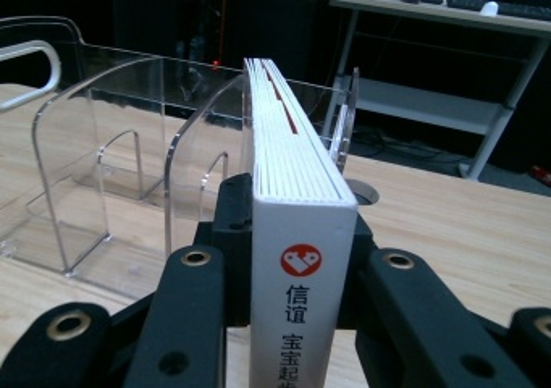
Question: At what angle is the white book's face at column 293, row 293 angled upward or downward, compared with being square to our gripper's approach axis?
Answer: Down by 6°

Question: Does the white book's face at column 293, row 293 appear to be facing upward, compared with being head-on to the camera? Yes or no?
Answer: No

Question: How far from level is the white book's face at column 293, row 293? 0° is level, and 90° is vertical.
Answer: 79°

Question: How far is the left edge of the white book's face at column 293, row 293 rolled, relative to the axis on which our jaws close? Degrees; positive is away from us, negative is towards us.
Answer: -1

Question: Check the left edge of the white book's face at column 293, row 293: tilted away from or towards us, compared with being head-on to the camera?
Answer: Towards

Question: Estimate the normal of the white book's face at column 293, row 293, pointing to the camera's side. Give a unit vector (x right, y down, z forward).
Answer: x=0.10, y=0.40, z=-0.91

